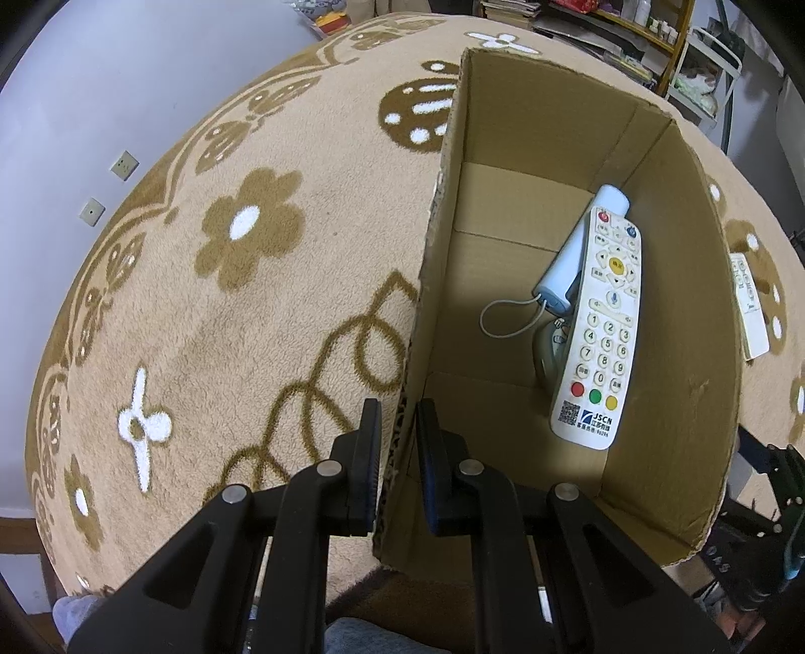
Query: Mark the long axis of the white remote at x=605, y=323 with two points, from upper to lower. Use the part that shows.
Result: x=613, y=199 and x=576, y=445
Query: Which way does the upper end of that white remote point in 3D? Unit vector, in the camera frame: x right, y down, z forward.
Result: x=0.38, y=-0.90, z=0.24
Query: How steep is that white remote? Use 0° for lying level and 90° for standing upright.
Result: 2°.
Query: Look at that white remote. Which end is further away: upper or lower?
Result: Upper.
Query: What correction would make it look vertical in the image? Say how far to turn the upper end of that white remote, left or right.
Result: Turn it 9° left.
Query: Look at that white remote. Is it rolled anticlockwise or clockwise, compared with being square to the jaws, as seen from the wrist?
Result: Clockwise.
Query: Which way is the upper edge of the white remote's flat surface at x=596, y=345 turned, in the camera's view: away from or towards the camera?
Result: Away.
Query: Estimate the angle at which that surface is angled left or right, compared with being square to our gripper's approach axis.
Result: 5° left.
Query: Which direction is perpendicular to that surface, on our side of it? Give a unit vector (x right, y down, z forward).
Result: x=-0.05, y=-0.27, z=-0.96
